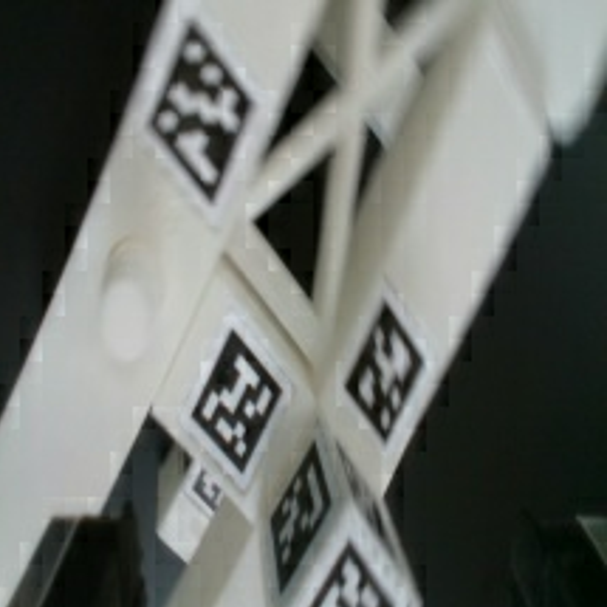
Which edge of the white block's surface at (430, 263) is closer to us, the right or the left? Left.
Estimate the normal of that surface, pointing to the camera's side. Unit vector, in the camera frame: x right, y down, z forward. (0.18, 0.31, -0.93)
